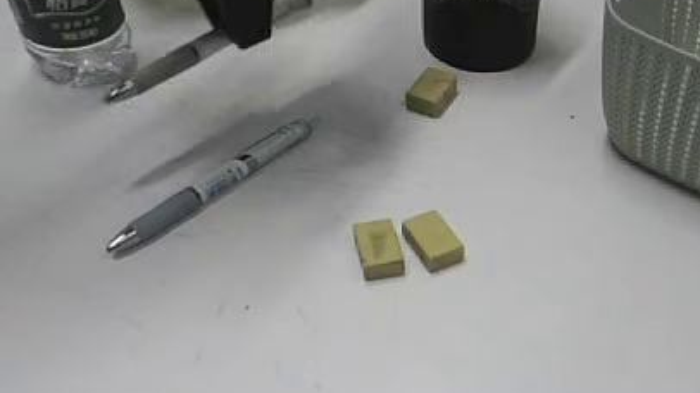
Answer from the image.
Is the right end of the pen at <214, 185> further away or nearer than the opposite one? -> Further away
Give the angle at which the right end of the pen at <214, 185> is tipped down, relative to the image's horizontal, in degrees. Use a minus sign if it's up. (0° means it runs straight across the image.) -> -33
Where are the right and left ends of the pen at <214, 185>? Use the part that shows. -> <312, 120> and <109, 254>
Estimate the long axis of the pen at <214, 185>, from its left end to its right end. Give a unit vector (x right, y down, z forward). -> [0.68, -0.53, 0.51]
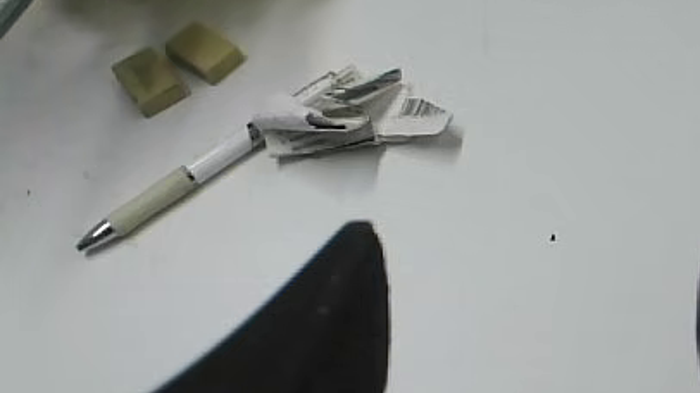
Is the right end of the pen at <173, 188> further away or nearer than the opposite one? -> Further away
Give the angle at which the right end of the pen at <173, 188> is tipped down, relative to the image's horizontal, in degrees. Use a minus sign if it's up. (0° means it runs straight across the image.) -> -33
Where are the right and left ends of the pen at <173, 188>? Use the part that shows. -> <259, 132> and <78, 251>
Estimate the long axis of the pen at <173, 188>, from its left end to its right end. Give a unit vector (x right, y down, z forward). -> [0.76, -0.58, 0.28]
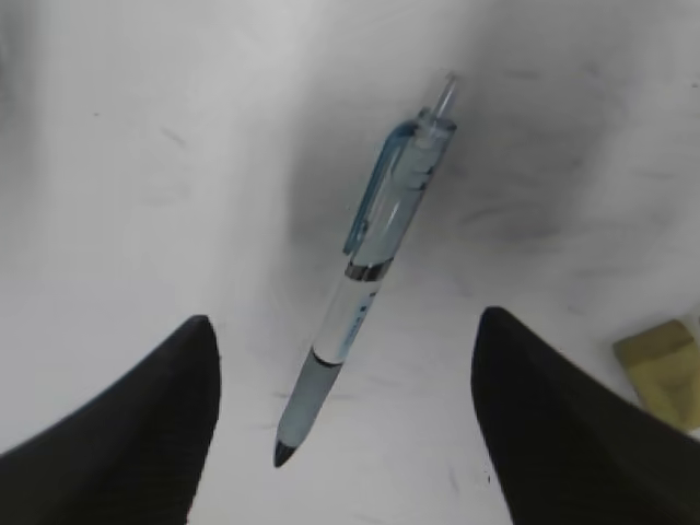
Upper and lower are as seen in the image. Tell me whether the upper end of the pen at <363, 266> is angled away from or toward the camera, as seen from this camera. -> Toward the camera
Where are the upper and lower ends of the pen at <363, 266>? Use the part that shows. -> <446, 71> and <279, 468>
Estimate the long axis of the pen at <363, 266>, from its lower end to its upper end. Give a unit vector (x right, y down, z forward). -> [0.33, -0.82, -0.46]
